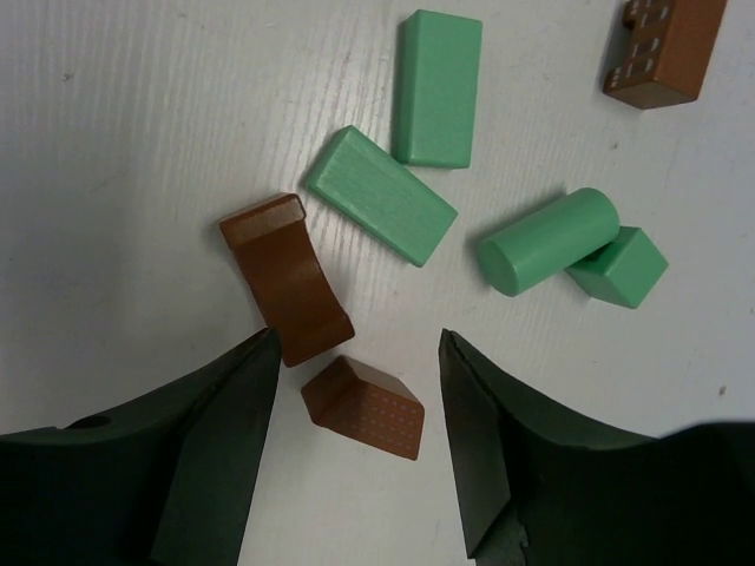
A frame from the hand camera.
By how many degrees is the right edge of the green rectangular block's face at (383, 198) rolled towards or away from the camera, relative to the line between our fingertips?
Away by 19 degrees
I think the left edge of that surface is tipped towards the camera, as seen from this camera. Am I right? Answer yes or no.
Yes
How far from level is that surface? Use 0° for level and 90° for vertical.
1 degree
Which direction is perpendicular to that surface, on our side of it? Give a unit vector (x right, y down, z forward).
x=0.33, y=0.17, z=-0.93
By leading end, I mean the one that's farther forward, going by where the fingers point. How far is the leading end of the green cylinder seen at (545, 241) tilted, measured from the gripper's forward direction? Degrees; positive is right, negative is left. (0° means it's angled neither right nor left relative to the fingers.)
61
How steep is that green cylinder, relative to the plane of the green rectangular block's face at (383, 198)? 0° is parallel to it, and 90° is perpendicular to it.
2 degrees
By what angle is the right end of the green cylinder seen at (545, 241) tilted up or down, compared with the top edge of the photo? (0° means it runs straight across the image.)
Up by 29 degrees
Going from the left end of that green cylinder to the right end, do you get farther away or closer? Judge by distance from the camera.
Farther away
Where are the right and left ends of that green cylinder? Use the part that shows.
(612, 204) and (484, 274)
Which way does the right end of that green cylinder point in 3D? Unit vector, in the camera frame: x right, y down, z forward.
x=0.87, y=-0.45, z=0.18
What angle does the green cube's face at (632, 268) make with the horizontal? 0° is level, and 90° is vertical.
0 degrees
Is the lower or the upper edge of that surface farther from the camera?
Lower
